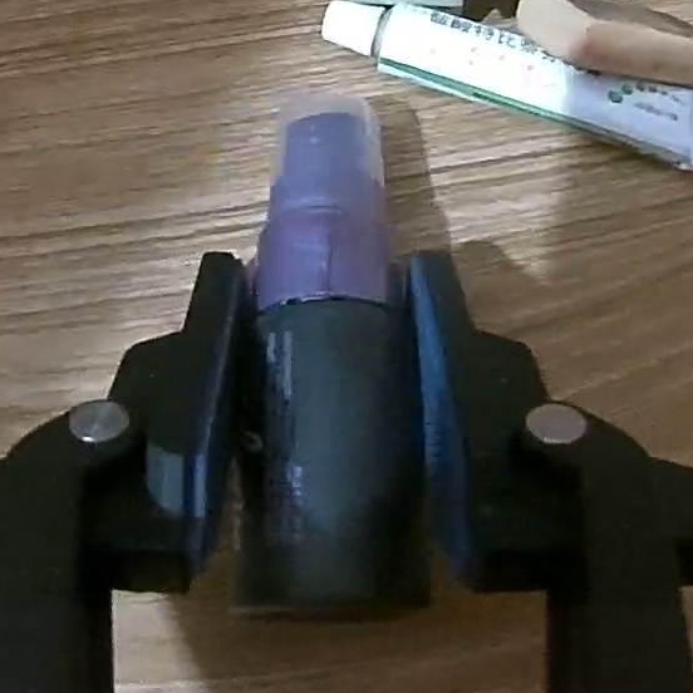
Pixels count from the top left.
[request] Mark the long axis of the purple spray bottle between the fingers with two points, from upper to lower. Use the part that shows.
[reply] (327, 98) and (338, 616)
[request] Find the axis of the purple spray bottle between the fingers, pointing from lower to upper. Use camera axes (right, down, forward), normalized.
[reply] x=-0.03, y=-0.86, z=0.51
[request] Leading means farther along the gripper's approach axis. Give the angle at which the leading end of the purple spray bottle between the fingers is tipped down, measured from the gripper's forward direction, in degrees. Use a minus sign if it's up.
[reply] -24
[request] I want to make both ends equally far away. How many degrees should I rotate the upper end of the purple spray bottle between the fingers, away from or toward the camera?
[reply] Turn it toward the camera by 34°
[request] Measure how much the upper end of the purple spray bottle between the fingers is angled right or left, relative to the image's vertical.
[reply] Left by 1°
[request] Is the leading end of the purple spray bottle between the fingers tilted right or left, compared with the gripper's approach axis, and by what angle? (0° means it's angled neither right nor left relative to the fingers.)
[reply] Left by 1°
